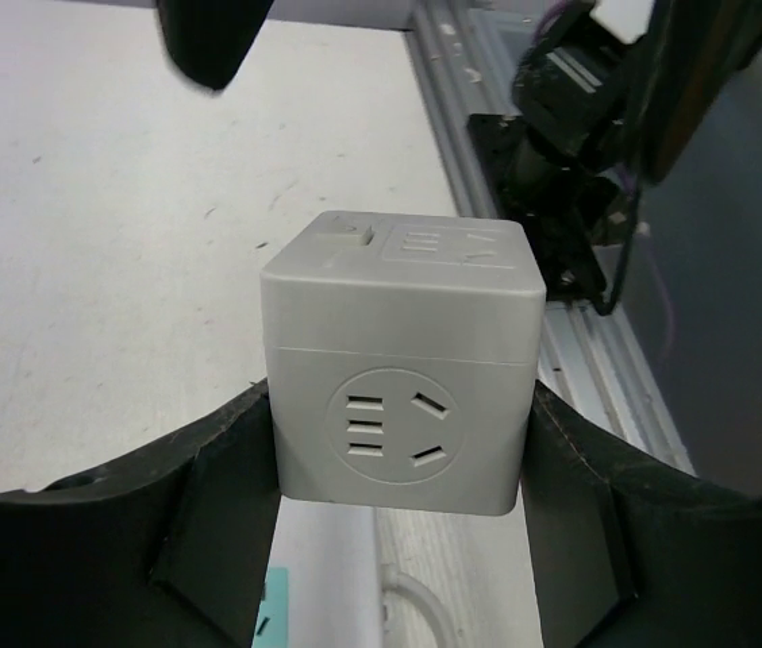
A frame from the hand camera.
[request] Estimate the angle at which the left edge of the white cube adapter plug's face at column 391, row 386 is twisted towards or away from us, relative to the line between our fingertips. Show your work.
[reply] Normal (right, down, forward): x=-0.16, y=0.40, z=-0.90
Line between the fingertips: x=1.00, y=0.00, z=-0.09
Result: 5 deg away
